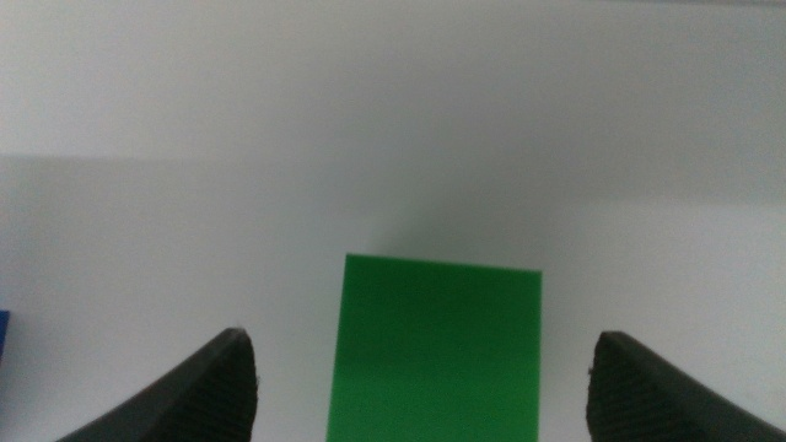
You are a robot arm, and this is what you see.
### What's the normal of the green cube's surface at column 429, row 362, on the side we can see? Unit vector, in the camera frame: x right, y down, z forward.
[0.03, -0.25, -0.97]

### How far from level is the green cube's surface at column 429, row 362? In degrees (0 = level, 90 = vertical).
1°.

